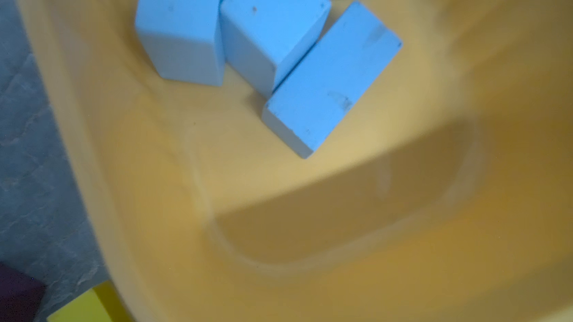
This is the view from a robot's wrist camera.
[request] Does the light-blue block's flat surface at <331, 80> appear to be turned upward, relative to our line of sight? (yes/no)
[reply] Yes.
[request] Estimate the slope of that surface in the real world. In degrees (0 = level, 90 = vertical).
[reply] 2°.
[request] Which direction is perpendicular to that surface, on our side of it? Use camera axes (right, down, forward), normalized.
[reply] x=0.19, y=-0.20, z=-0.96
